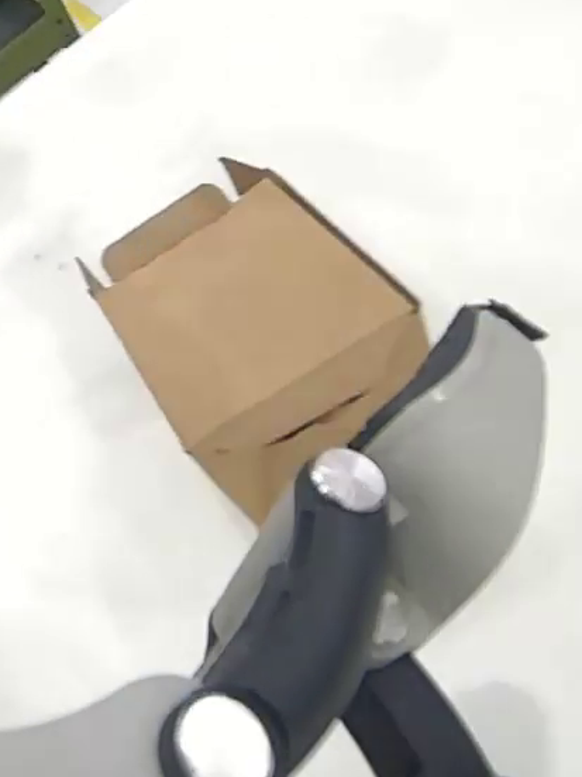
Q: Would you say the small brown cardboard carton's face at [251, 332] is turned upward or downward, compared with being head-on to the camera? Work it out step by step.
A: Normal (right, down, forward): [-0.22, -0.41, -0.88]
Result: Up
